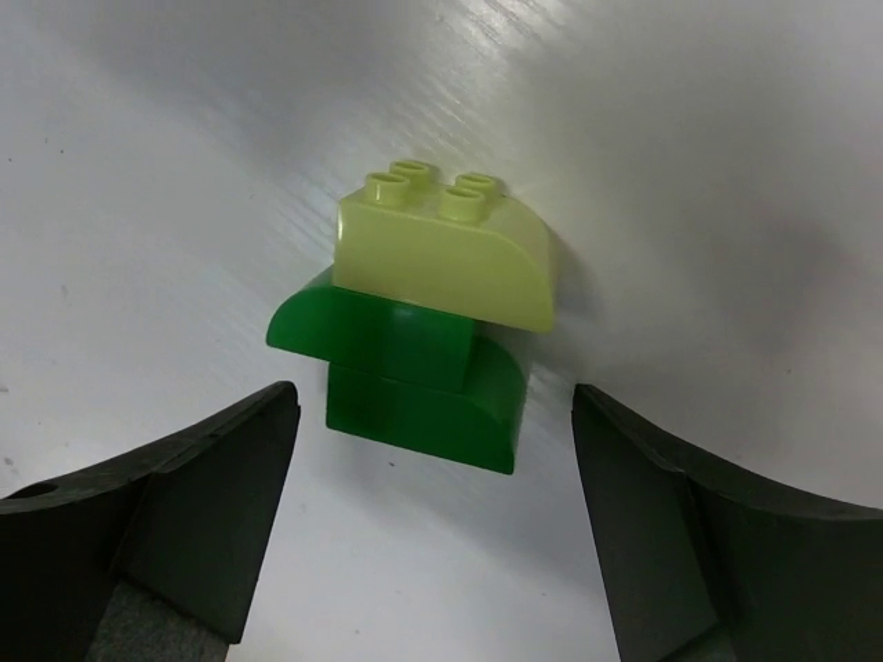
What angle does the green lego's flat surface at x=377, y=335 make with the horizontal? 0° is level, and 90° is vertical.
1 deg

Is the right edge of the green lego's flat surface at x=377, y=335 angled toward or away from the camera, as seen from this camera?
Toward

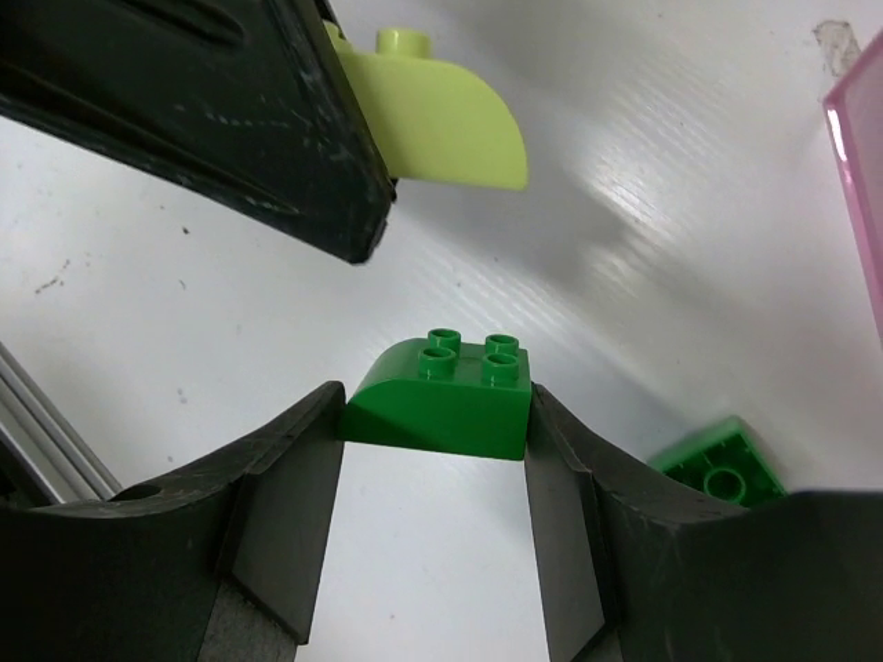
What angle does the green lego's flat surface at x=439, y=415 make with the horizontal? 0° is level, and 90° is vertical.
18 deg

